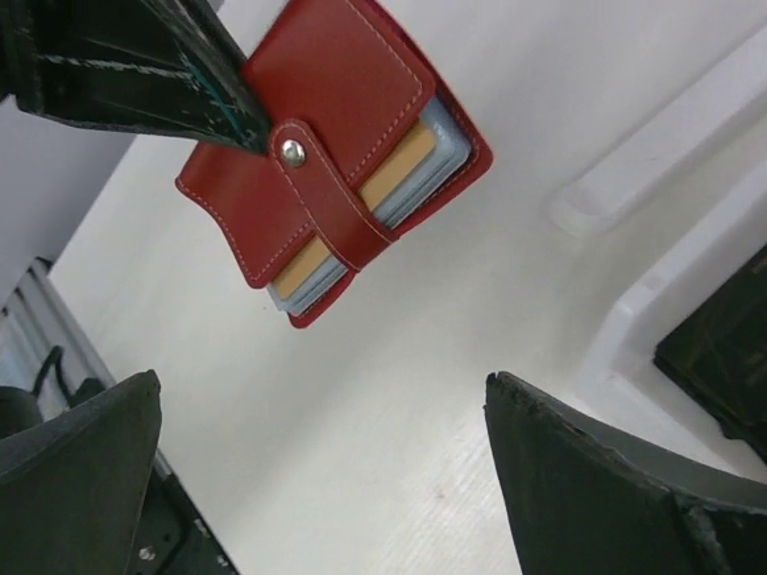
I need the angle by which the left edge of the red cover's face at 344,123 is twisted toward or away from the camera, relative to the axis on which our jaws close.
away by 36 deg
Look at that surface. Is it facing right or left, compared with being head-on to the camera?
left
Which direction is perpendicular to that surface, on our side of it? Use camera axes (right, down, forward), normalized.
(-0.51, 0.22, -0.83)
